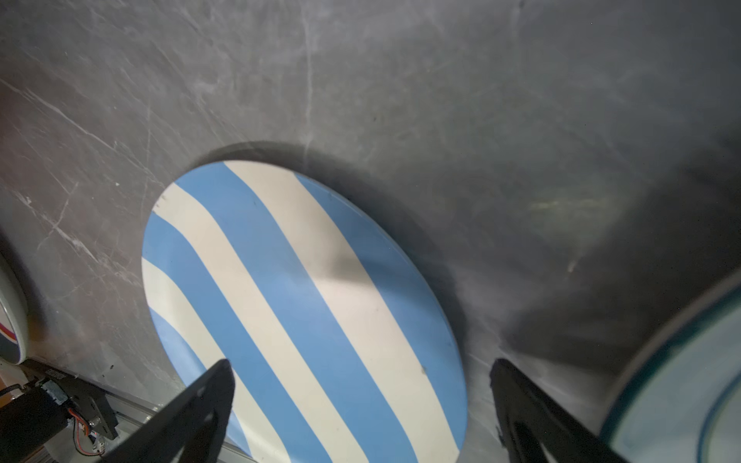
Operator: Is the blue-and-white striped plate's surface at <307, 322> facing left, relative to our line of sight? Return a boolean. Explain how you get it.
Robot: Normal (right, down, forward): x=-0.33, y=0.36, z=-0.88
Result: True
